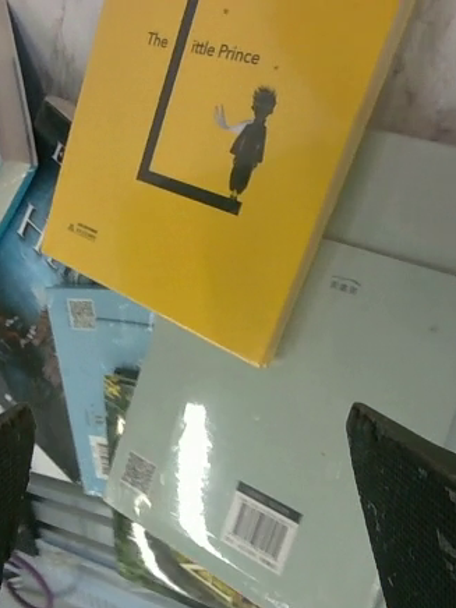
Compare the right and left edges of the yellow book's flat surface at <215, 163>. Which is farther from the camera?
the left edge
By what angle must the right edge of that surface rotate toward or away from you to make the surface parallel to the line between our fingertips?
turn it away from me by 34°
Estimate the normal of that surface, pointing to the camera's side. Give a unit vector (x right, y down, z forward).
x=-0.50, y=0.01, z=-0.87
